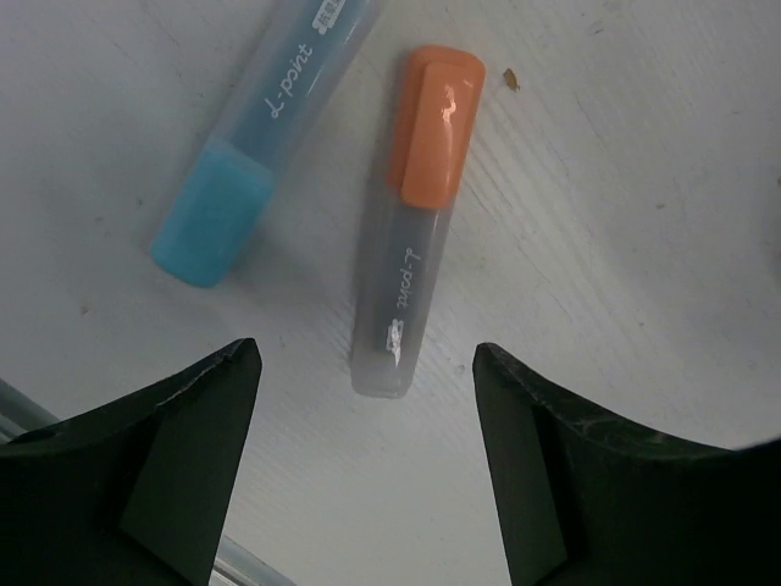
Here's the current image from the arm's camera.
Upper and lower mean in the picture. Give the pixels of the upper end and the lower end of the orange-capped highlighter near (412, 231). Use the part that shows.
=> (452, 49) and (375, 397)
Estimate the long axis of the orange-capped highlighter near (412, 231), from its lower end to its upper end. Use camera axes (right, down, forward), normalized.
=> x=0.19, y=-0.88, z=-0.44
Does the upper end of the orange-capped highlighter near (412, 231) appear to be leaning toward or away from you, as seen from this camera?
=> toward me
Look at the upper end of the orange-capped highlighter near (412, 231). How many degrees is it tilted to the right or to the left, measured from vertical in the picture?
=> to the right by 12°
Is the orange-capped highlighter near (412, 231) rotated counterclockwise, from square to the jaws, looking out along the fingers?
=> no
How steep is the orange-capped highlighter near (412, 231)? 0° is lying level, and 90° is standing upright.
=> 5°
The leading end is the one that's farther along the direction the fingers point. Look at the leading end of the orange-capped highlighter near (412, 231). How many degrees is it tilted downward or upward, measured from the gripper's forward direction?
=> upward by 66°
